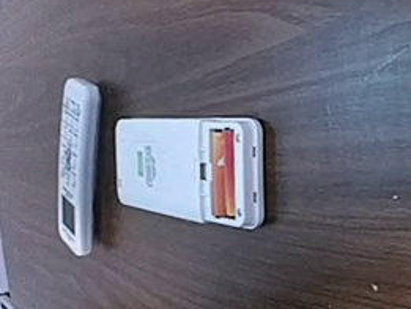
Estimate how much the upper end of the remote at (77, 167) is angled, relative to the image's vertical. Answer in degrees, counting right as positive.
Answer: 2
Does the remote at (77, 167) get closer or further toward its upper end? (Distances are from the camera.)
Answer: Closer
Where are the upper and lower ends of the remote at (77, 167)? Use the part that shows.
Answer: (84, 79) and (77, 256)
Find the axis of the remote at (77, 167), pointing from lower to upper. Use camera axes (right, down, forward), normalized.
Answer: x=0.11, y=-0.96, z=-0.24
